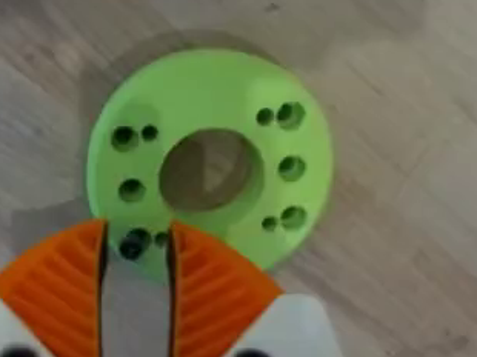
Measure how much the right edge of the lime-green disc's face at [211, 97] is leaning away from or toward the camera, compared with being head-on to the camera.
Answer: Away by 12°.
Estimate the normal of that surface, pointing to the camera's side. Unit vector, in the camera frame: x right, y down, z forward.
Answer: x=0.26, y=0.26, z=-0.93
